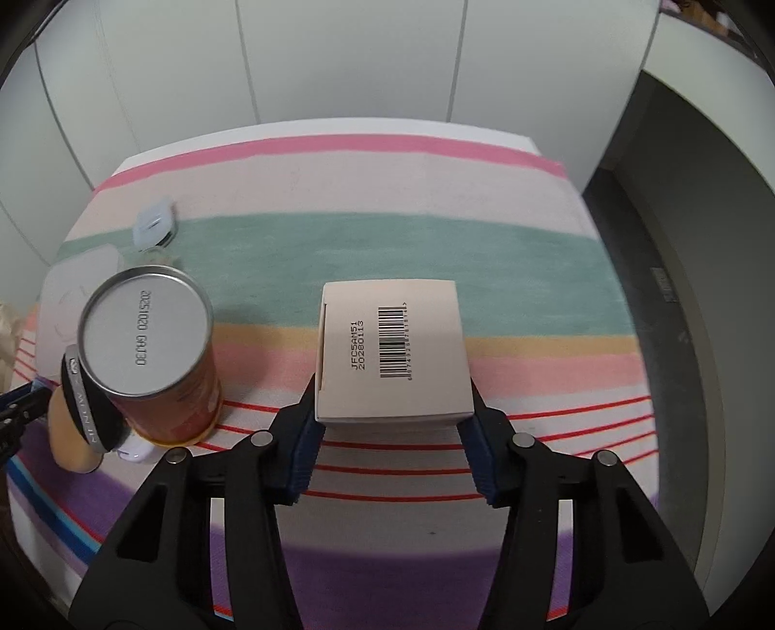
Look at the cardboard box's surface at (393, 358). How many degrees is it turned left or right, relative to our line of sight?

Right by 1°.

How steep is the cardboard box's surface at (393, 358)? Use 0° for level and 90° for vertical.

2°.

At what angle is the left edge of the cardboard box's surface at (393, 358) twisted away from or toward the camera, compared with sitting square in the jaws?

0°.

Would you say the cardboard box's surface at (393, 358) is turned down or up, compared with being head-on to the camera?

Up.

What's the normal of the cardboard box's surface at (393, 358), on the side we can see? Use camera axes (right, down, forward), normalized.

[0.00, -0.44, -0.90]

